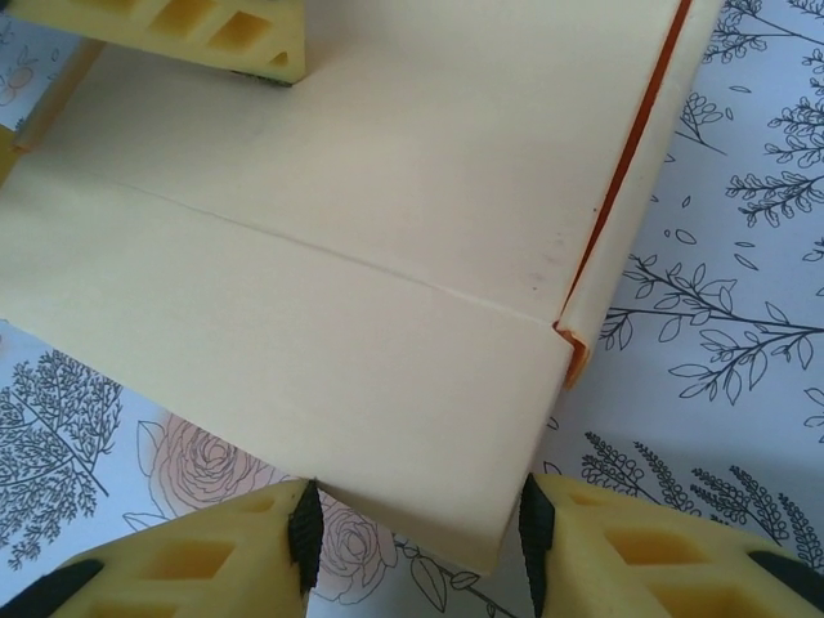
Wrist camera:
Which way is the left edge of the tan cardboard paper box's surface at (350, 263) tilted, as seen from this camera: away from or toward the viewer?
Away.
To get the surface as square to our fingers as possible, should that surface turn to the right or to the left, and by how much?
Turn it right by 15°.
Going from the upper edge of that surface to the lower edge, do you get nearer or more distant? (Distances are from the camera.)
Nearer.
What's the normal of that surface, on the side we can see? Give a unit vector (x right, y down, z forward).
x=-0.22, y=-0.25, z=-0.94
